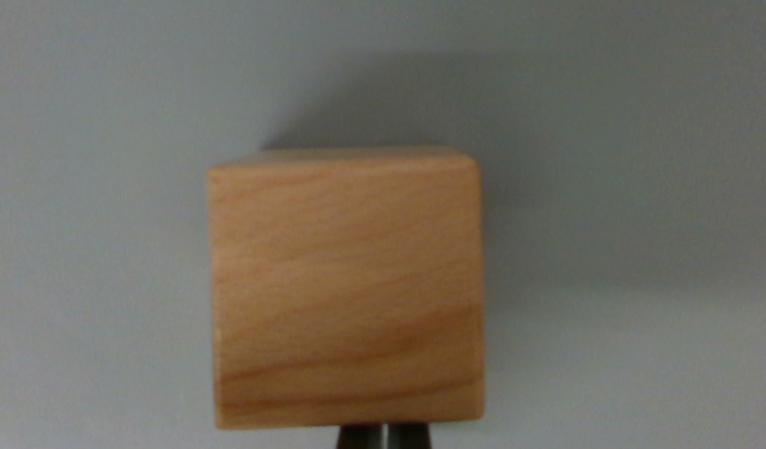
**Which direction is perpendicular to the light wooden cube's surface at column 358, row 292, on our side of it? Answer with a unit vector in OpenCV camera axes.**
x=0.00, y=0.13, z=-0.99

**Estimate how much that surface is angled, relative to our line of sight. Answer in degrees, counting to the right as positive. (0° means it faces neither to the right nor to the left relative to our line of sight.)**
-2

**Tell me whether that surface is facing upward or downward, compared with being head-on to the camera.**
down

